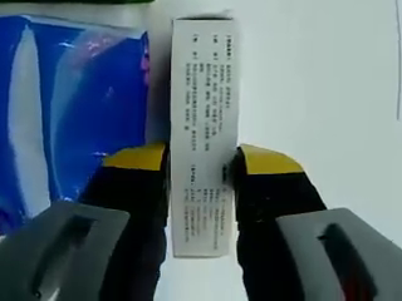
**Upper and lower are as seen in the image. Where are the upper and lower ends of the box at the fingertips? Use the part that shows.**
(204, 18) and (202, 257)

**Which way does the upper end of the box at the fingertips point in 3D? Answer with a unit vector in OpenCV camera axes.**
(0.01, -1.00, -0.07)

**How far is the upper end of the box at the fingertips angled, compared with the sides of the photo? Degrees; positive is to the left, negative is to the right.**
0

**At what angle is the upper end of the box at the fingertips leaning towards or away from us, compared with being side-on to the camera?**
2 deg towards

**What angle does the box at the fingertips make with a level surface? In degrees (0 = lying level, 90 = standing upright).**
16 deg

